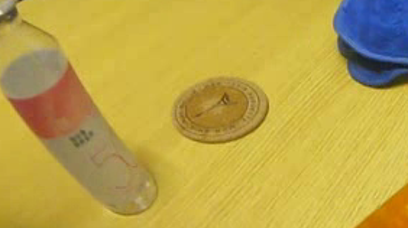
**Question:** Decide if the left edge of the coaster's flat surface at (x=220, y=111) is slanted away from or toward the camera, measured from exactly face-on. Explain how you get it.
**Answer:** Normal (right, down, forward): x=-0.32, y=-0.71, z=-0.63
Result: Away from the camera.

